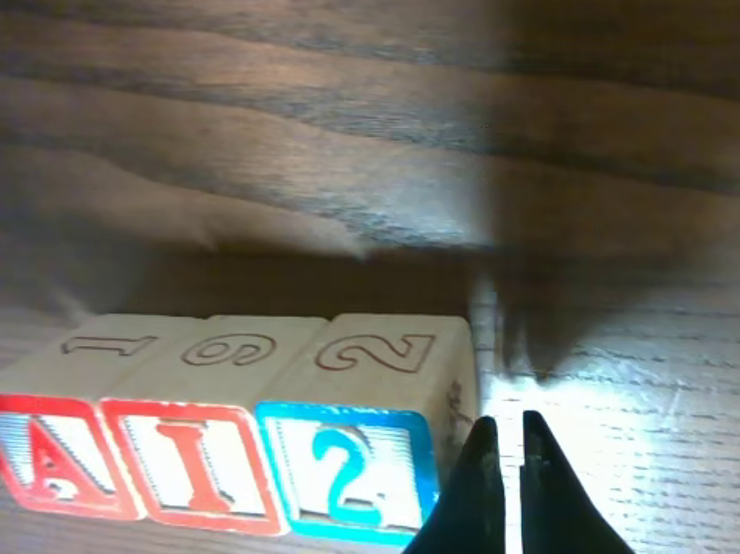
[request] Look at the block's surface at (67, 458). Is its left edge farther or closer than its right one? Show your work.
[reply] Normal (right, down, forward): (-0.37, 0.36, -0.86)
Result: farther
